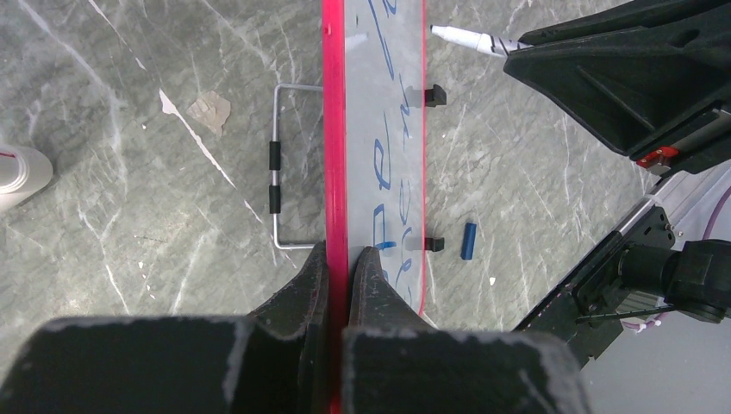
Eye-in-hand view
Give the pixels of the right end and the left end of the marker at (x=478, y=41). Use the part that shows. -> (x=527, y=53) and (x=430, y=29)
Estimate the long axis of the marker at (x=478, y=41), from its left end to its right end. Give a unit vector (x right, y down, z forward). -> x=0.87, y=0.38, z=-0.32
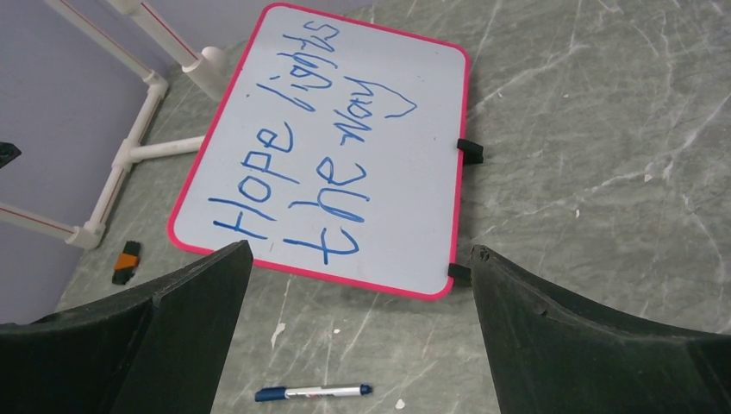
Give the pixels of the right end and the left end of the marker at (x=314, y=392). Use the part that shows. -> (x=372, y=389) and (x=255, y=394)
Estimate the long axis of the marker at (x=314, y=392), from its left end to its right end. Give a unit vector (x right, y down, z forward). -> x=0.91, y=-0.21, z=-0.35
